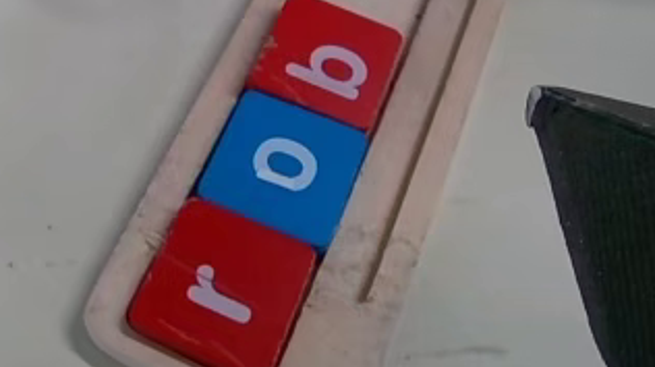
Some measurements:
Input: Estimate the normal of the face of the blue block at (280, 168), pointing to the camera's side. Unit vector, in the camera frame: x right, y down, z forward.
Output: (0.20, -0.43, -0.88)
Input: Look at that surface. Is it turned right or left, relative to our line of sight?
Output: right
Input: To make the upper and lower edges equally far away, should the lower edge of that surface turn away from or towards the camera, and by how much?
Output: turn it away from the camera by 27 degrees
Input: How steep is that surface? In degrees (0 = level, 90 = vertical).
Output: 2 degrees
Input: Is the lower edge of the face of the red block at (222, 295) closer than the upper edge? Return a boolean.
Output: true
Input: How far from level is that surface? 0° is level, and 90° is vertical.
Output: 3 degrees
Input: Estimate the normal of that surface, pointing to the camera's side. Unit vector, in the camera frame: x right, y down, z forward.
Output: (0.18, -0.37, -0.91)
